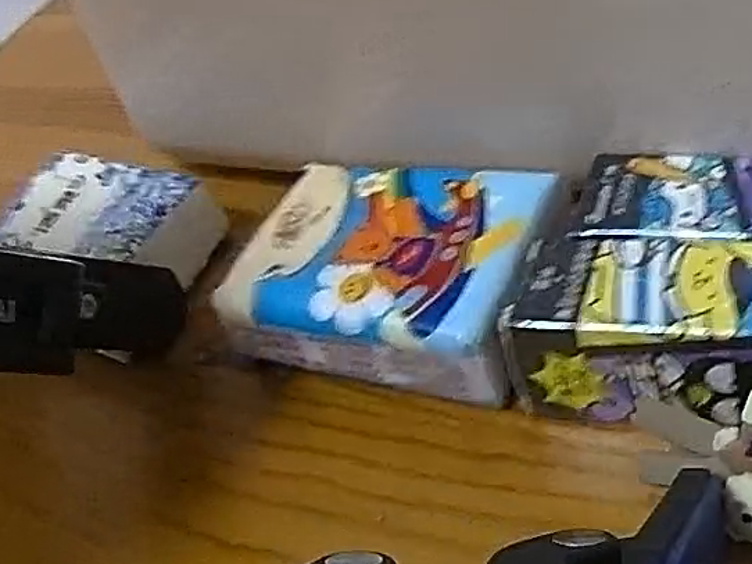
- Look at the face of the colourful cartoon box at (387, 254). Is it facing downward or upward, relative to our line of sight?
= up
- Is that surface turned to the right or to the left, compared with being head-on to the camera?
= left
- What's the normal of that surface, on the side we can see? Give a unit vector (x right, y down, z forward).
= (-0.32, -0.71, -0.63)
